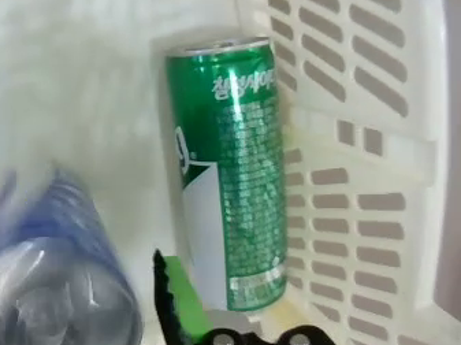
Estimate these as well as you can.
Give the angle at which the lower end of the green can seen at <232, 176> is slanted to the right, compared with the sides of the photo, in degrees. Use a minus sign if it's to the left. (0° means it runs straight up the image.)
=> 4
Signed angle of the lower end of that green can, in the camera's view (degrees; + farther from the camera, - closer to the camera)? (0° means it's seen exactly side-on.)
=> 18
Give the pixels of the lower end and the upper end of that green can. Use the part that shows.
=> <236, 311> and <218, 42>
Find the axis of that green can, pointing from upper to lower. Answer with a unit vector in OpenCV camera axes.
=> x=0.07, y=0.96, z=0.29
